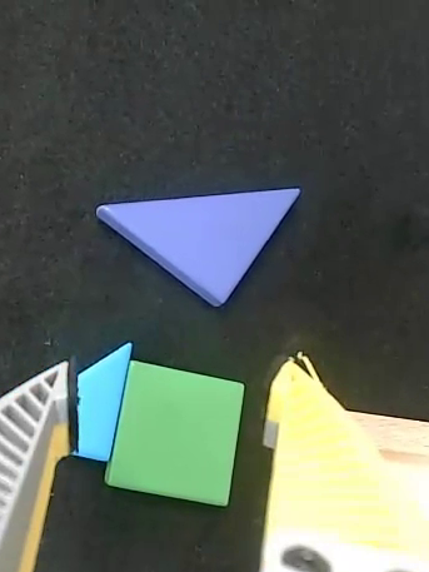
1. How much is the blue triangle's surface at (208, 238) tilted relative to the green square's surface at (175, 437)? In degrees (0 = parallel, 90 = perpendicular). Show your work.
Normal (right, down, forward): x=0.31, y=-0.20, z=-0.93
Other normal: x=0.33, y=-0.18, z=-0.93
Result: 1°
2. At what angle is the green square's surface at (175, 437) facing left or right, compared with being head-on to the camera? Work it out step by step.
Normal (right, down, forward): x=0.33, y=-0.18, z=-0.93
Result: right by 15°
